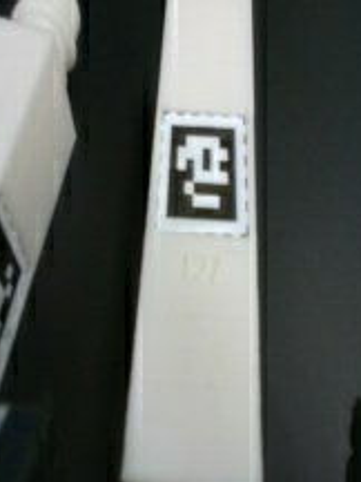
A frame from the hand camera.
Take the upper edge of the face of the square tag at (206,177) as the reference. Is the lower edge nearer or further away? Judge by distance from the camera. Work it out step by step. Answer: Normal (right, down, forward): [-0.02, -0.56, -0.83]
Result: Nearer
